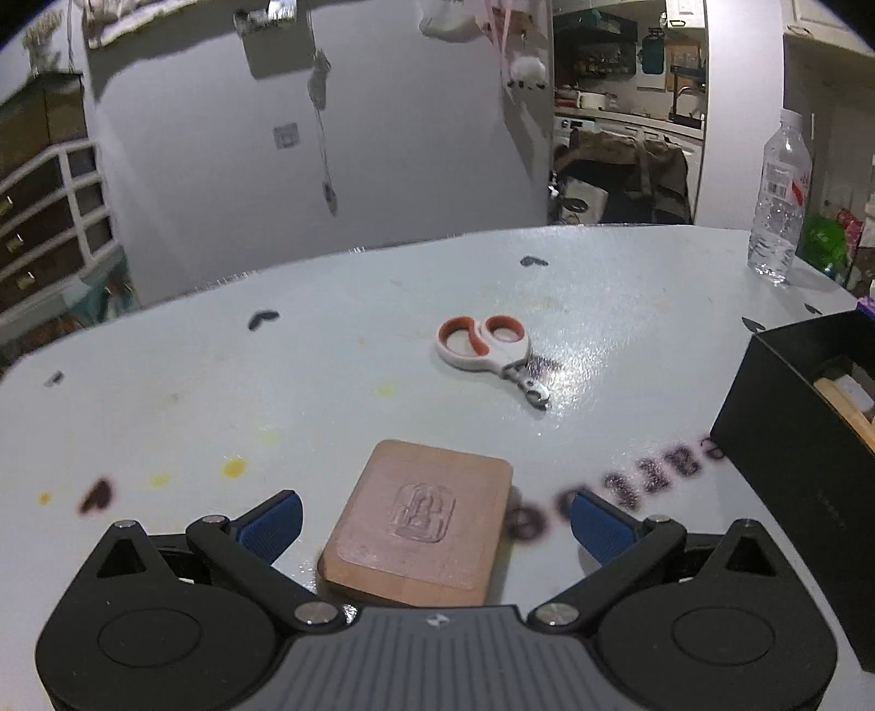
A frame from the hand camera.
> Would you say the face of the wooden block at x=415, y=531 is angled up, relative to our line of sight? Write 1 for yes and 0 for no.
1
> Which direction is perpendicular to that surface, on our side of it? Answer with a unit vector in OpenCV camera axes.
[-0.04, -0.81, -0.58]
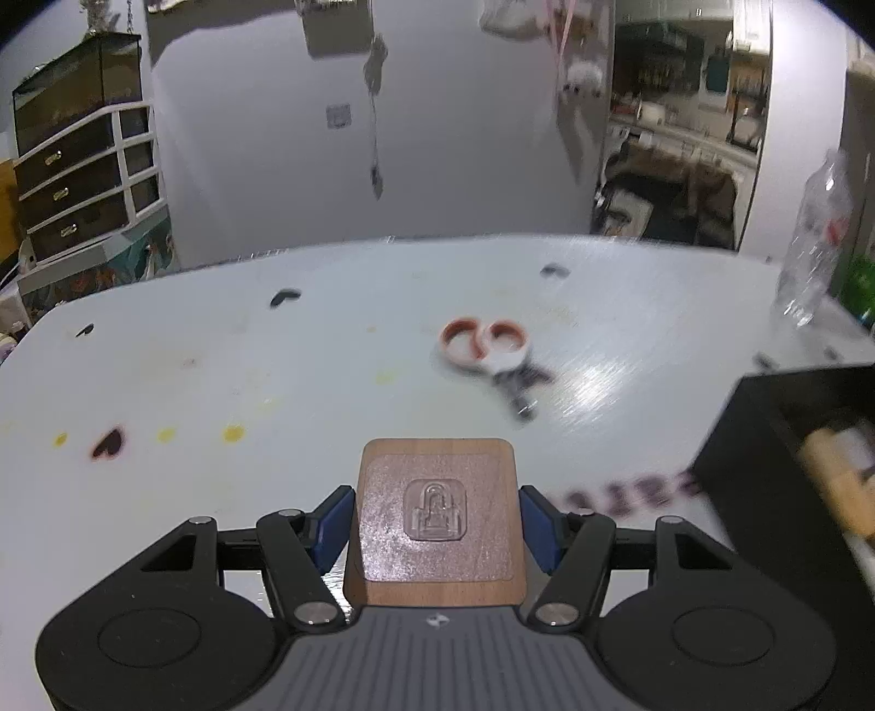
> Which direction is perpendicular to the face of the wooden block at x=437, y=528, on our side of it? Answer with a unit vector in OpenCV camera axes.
[-0.01, -0.69, -0.72]
